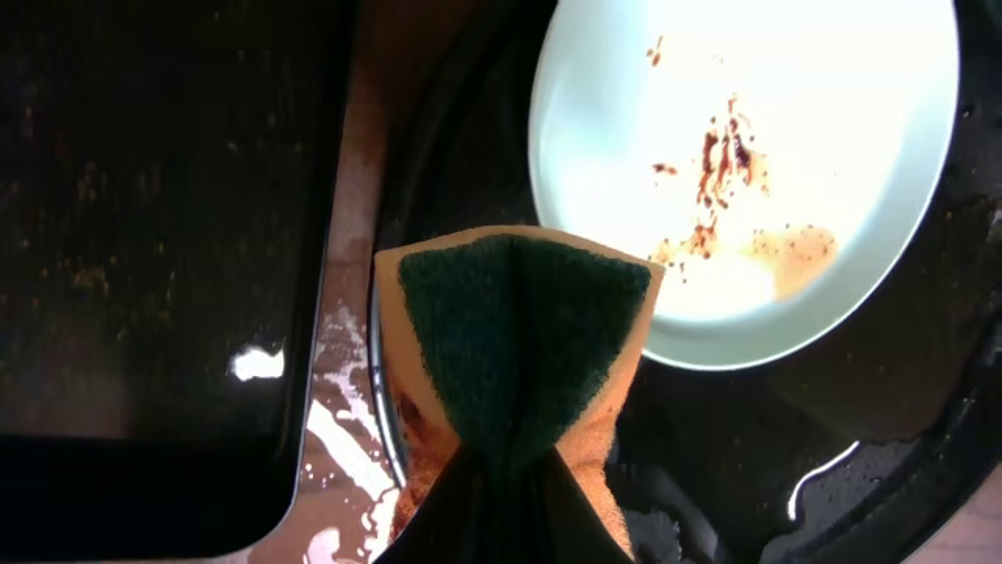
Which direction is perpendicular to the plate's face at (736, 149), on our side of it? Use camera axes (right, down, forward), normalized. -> [0.23, 0.29, -0.93]
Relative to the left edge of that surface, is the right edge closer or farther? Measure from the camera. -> farther
